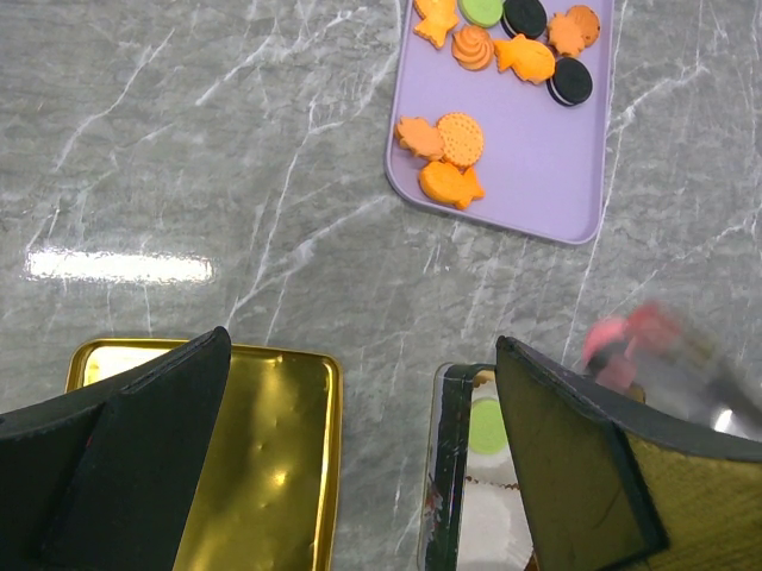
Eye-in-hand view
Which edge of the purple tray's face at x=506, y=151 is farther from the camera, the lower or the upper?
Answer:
The upper edge
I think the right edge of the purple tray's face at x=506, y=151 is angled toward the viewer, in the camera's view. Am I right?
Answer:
No
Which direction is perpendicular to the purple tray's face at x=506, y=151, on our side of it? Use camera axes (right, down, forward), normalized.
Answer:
x=0.35, y=-0.10, z=-0.93
